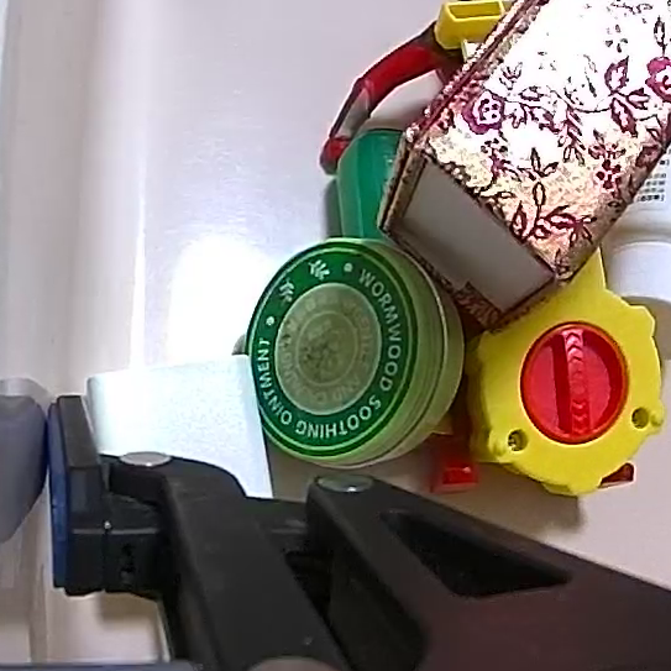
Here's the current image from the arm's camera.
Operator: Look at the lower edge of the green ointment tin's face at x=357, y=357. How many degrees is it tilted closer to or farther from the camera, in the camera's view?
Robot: farther from the camera by 5 deg
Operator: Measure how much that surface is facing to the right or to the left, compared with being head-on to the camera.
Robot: to the right by 7 deg
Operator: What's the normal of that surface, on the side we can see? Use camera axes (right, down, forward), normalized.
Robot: (0.09, 0.06, -0.99)
